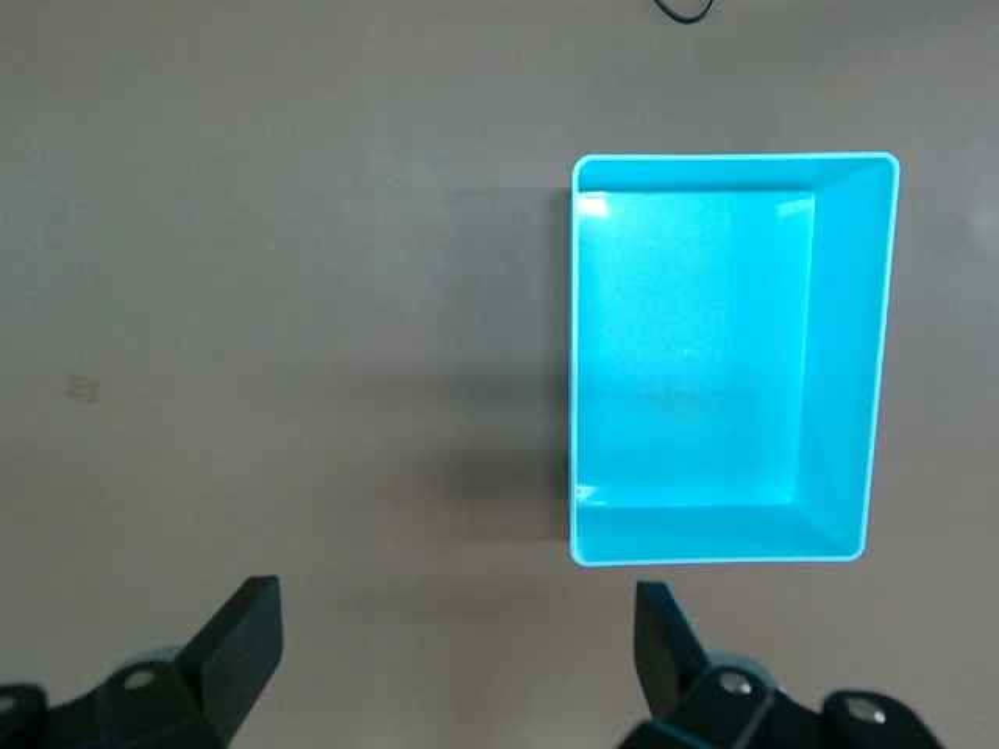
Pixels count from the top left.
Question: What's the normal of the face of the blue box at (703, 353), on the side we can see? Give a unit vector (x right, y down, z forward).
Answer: [-0.01, 0.15, -0.99]

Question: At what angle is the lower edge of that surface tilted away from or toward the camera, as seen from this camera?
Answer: 7° away from the camera

